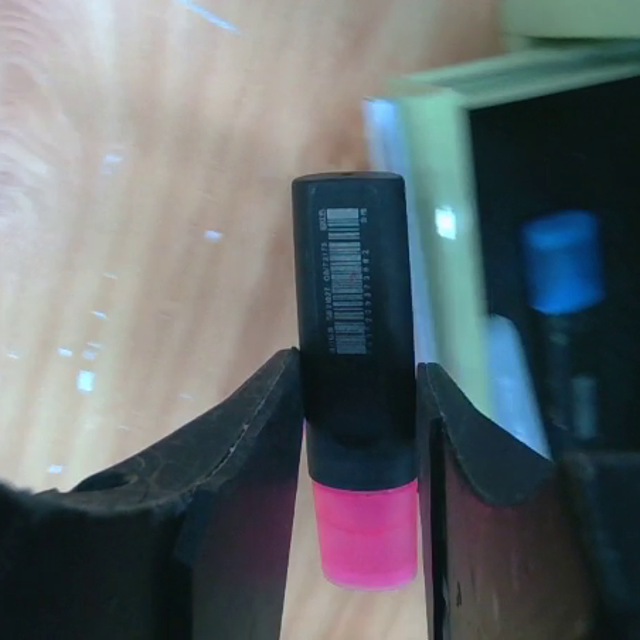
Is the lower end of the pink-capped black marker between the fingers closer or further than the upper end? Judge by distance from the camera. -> further
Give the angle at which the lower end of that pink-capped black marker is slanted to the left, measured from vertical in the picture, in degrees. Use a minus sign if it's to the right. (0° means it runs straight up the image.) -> -2
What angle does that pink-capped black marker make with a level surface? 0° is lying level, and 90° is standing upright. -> 10°
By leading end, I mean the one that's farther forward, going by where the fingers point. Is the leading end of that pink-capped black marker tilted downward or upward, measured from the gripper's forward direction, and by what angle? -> up by 52°
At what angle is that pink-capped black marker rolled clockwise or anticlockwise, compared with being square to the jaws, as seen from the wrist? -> 0°
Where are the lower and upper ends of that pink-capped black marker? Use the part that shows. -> <363, 590> and <351, 172>
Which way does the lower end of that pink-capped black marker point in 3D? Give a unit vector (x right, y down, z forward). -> [0.04, 0.97, 0.25]
